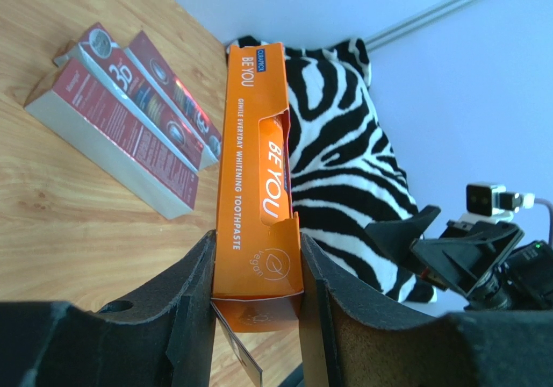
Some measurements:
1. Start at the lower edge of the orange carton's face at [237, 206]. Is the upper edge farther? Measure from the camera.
Yes.
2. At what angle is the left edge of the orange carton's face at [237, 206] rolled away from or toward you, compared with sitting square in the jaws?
Away from me by 4 deg.
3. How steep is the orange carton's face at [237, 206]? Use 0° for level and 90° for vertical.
65 deg.
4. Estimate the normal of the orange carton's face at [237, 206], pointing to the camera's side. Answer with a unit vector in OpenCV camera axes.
[-0.04, -0.59, -0.81]
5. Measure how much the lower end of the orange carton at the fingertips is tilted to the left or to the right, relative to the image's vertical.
0 deg.
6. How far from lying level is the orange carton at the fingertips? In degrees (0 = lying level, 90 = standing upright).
1 deg.
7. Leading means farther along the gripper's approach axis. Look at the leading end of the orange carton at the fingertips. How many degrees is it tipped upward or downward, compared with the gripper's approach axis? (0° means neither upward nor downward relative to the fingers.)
Upward by 4 deg.
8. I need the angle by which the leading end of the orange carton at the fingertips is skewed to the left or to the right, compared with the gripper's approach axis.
To the left by 1 deg.
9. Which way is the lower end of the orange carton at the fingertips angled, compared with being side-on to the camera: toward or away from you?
Toward me.
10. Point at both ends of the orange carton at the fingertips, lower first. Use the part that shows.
[256, 331] and [255, 44]
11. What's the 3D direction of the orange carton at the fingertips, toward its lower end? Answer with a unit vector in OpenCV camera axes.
[0.04, 0.80, -0.60]
